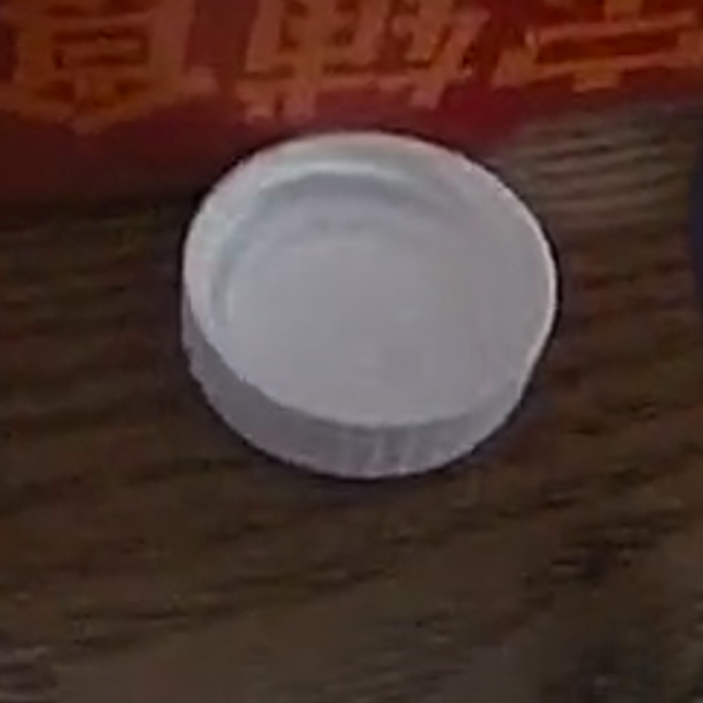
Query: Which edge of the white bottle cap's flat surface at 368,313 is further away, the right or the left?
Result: the right edge
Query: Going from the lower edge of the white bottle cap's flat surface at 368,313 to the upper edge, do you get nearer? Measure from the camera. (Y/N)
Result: N
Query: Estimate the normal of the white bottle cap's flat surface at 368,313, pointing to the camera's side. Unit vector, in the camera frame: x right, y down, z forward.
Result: x=0.11, y=-0.52, z=-0.85
